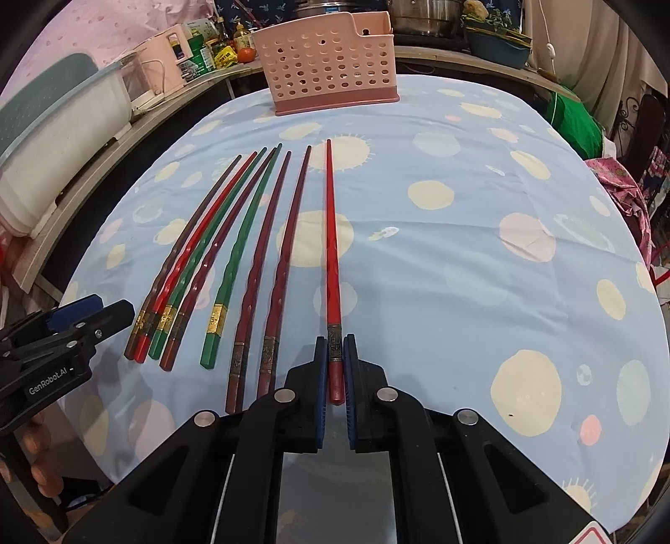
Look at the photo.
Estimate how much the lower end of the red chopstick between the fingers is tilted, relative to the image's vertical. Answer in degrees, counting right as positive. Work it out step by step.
Ends: lower [336, 404]; upper [328, 139]
Result: 2

